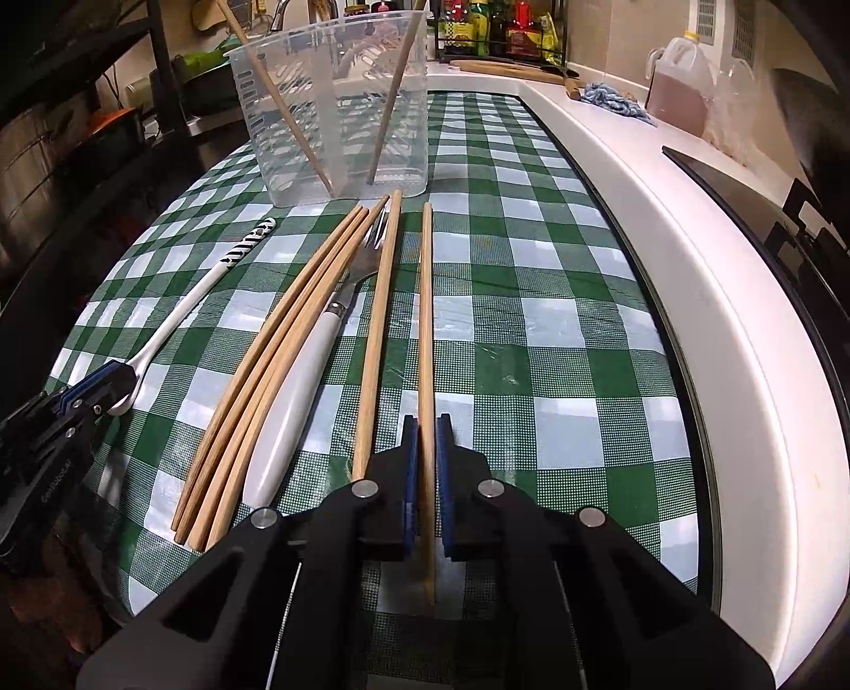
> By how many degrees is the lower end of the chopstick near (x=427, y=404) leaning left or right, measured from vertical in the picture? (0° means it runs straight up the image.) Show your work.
Ends: lower (x=429, y=603); upper (x=424, y=203)
Result: 1 degree right
